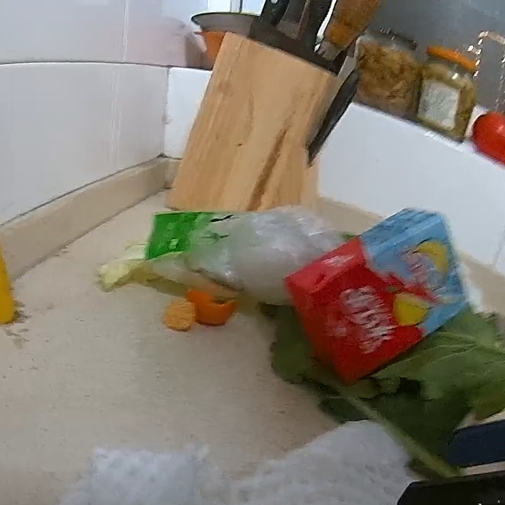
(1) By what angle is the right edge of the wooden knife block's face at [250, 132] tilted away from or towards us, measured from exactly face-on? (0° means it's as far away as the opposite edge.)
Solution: Towards by 21°
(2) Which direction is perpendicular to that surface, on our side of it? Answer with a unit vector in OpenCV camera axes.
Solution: x=-0.37, y=0.28, z=-0.89
